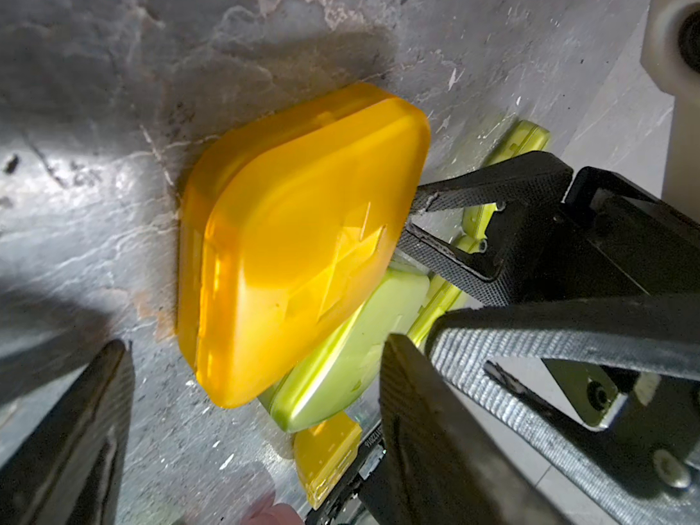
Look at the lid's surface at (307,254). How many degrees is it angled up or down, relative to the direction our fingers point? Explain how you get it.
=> Normal (right, down, forward): x=0.76, y=0.54, z=-0.37
Fingers: x=-0.17, y=-0.69, z=0.71
Result: down by 4°
